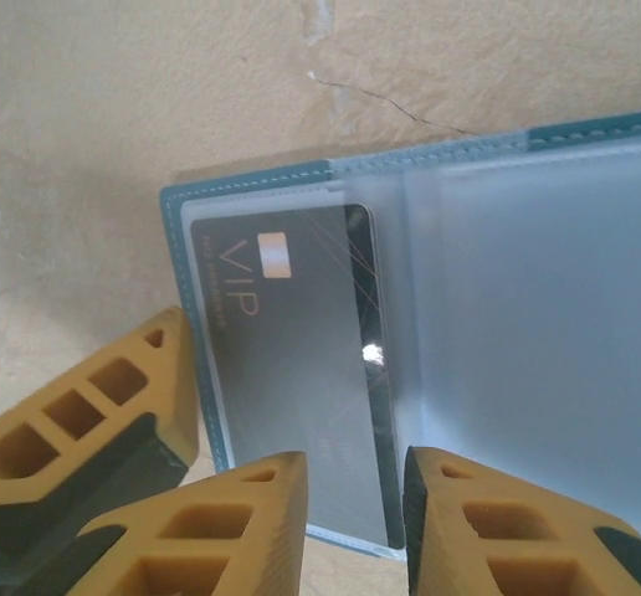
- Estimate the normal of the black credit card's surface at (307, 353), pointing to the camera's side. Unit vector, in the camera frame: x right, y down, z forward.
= [-0.56, 0.26, -0.79]
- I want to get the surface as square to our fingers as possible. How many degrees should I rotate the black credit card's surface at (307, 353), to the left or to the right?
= turn it 30 degrees to the right
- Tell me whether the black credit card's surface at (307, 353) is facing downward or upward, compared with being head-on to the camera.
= downward
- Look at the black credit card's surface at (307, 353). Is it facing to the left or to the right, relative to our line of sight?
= to the left
